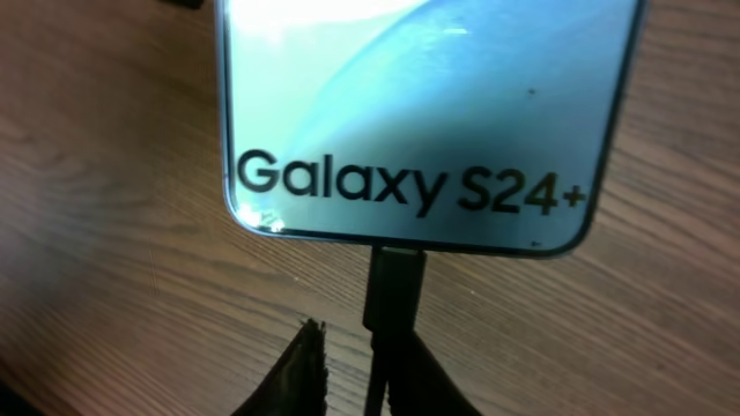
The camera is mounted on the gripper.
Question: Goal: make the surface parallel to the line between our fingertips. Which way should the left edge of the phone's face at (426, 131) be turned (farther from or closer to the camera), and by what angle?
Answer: Turn it closer to the camera by 5 deg.

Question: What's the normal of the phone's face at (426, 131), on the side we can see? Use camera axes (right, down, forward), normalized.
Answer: [-0.09, 0.27, -0.96]

